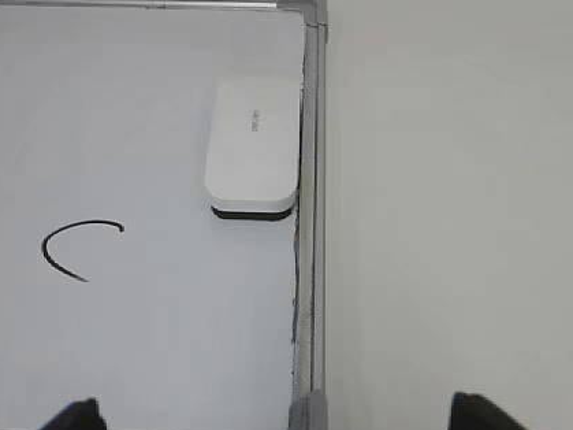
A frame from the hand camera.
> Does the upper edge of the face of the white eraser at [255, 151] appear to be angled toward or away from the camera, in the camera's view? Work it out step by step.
Normal (right, down, forward): (0.02, -0.70, -0.71)
Result: Away
